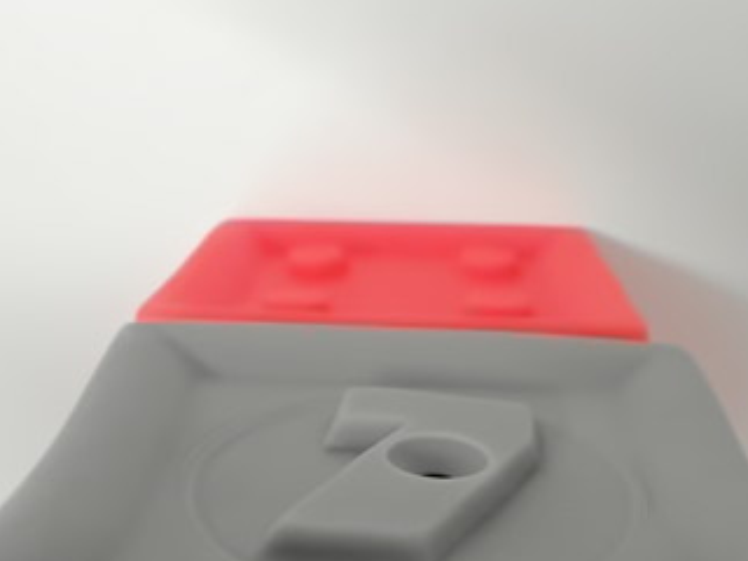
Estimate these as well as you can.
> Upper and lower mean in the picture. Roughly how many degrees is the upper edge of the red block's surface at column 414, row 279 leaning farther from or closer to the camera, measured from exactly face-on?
Farther from the camera by 74°
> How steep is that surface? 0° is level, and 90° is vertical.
88°
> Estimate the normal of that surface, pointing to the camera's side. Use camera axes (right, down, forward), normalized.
[0.02, -0.96, -0.27]
